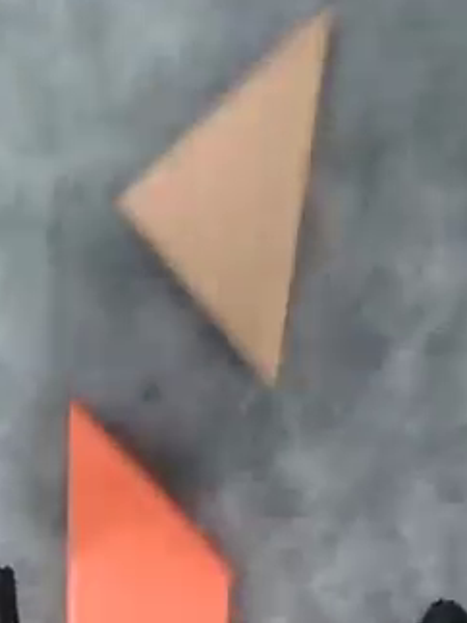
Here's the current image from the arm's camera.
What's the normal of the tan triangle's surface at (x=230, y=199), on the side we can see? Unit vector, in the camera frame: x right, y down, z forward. x=0.11, y=0.17, z=-0.98
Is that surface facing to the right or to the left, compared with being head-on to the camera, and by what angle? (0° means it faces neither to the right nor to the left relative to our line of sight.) 6 deg right.
